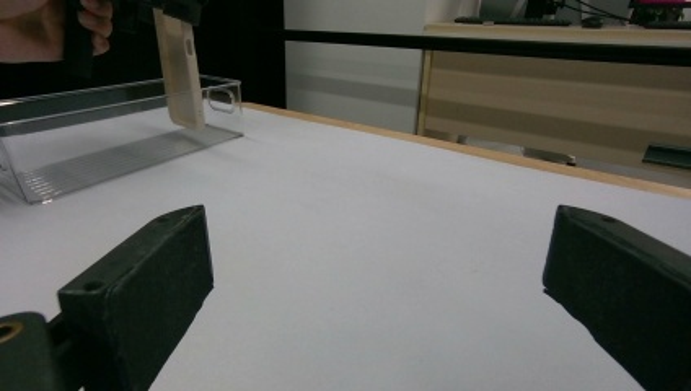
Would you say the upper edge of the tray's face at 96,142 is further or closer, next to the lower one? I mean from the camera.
Closer
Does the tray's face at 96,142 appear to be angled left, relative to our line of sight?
No
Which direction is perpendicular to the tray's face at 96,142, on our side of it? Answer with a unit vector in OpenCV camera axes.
[0.84, 0.35, -0.43]
